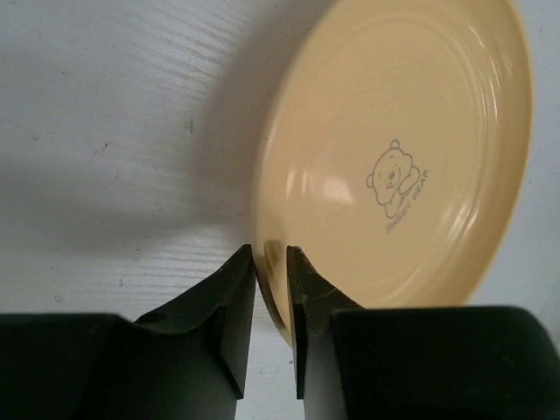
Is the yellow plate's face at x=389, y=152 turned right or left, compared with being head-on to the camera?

Right

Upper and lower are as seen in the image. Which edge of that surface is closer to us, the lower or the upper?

Upper

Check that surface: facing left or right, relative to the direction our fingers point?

Right

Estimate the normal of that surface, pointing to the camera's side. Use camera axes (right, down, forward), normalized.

(0.43, 0.29, -0.85)

